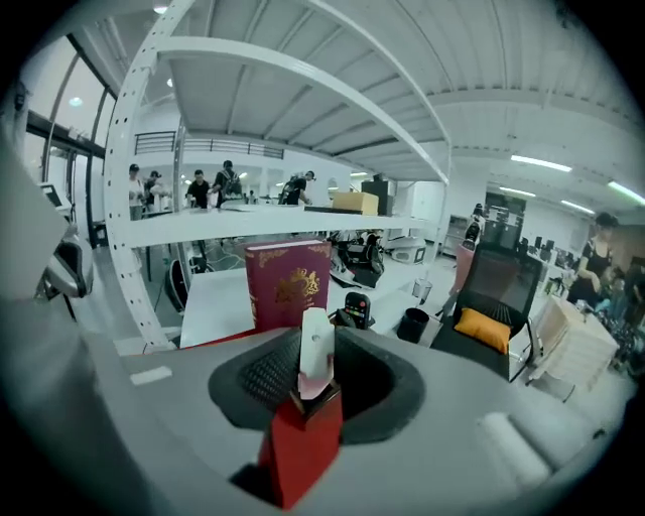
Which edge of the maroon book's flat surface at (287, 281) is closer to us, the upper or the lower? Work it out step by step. Normal (right, down, forward): [0.57, 0.28, -0.77]
Result: upper
